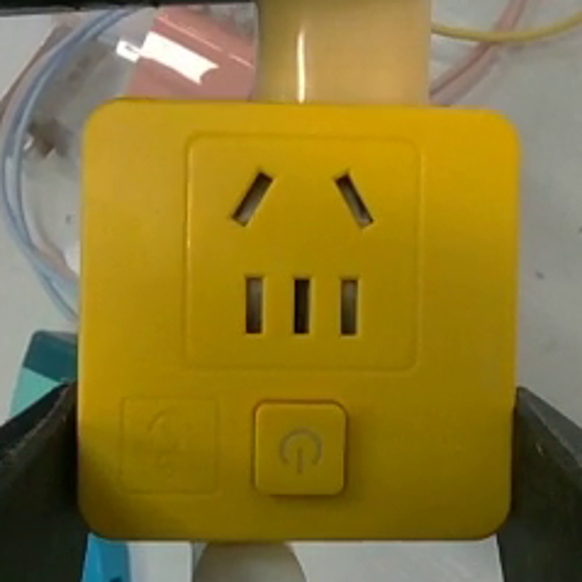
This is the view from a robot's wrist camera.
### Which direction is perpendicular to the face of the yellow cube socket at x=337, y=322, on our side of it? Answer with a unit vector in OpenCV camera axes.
x=0.06, y=0.01, z=-1.00

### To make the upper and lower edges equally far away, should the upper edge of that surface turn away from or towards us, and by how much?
turn it 2° away from us

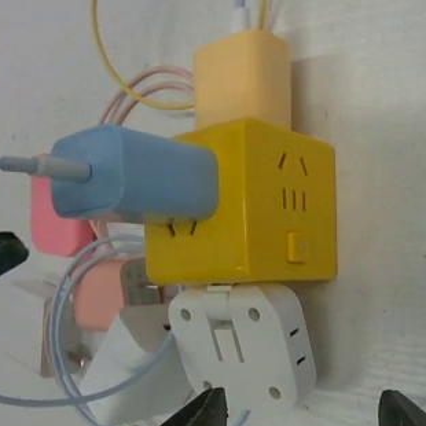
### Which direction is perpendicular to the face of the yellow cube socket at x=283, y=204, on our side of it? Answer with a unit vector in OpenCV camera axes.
x=0.66, y=-0.11, z=-0.74

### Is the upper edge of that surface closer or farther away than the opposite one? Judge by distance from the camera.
farther away

